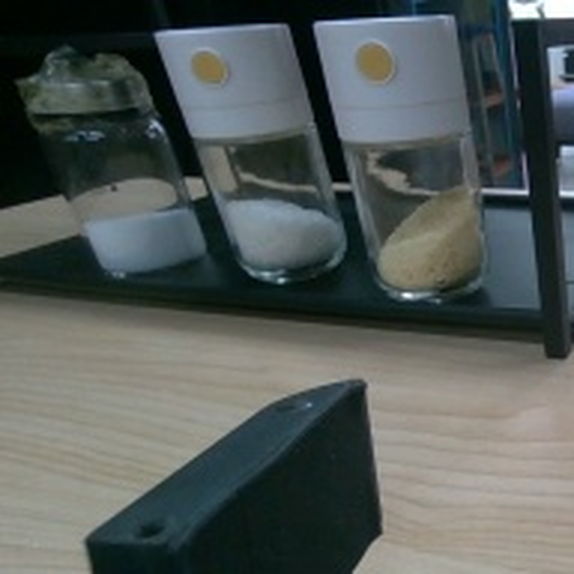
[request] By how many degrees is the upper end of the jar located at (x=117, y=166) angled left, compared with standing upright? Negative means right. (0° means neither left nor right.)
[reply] -1
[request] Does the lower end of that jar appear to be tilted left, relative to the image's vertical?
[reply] no
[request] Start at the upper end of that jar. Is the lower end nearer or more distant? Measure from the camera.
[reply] more distant
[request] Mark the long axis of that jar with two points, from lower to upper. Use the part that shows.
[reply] (x=155, y=270) and (x=71, y=49)
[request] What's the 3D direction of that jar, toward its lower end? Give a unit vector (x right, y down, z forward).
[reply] [0.21, 0.93, 0.32]
